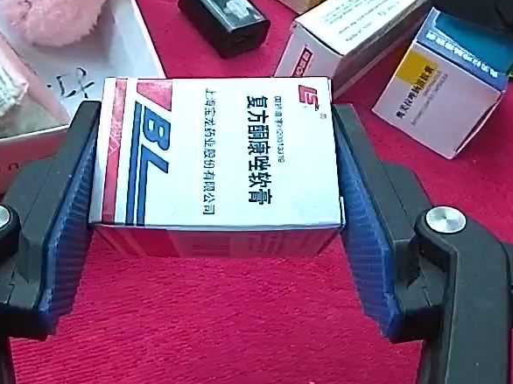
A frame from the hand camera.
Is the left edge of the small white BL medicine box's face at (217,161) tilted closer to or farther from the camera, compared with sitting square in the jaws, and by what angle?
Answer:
2 degrees farther
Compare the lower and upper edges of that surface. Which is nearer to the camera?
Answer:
lower
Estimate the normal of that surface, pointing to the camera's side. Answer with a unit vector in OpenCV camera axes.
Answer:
[0.05, -0.29, -0.96]
